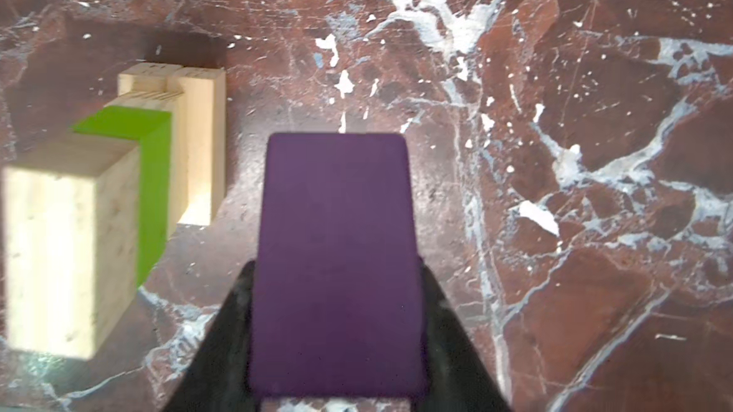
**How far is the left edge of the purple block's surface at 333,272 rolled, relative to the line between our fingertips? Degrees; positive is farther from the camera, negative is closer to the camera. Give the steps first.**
Normal (right, down, forward): [0.10, -0.30, -0.95]
Line between the fingertips: [1.00, -0.02, 0.09]
Result: -1

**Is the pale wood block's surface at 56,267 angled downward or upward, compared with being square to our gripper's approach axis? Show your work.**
Normal (right, down, forward): [0.03, 0.48, -0.88]
Fingers: [-0.08, -0.73, 0.68]
Result: upward

